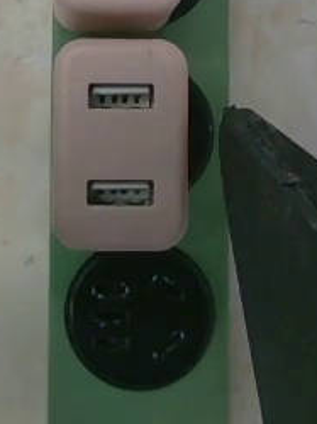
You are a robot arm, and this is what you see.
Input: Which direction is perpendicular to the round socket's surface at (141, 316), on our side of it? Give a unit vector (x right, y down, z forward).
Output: [0.12, 0.33, -0.94]
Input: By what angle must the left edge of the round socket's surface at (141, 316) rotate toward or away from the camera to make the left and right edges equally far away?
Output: turn it 6° away from the camera
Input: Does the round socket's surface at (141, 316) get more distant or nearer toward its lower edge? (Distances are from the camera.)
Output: more distant
